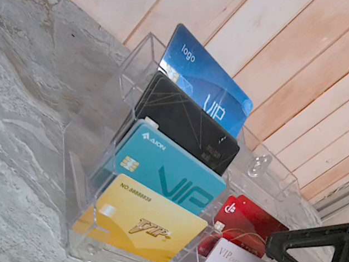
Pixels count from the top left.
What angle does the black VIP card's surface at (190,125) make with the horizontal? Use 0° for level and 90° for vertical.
44 degrees
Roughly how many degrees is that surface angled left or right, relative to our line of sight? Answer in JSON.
{"direction": "right", "degrees": 28}
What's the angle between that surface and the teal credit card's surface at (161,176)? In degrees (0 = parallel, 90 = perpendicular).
30 degrees
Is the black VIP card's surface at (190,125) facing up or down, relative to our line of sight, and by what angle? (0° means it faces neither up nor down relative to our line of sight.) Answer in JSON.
{"direction": "up", "degrees": 3}
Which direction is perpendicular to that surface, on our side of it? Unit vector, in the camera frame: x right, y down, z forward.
[0.43, -0.03, -0.90]
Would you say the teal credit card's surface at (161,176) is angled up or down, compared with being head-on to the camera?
down
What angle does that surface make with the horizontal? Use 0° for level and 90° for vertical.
73 degrees
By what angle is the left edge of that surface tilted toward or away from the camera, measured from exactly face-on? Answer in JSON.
{"direction": "toward", "degrees": 13}
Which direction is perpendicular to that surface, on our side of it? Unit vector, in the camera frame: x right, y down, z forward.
[0.22, 0.44, -0.87]
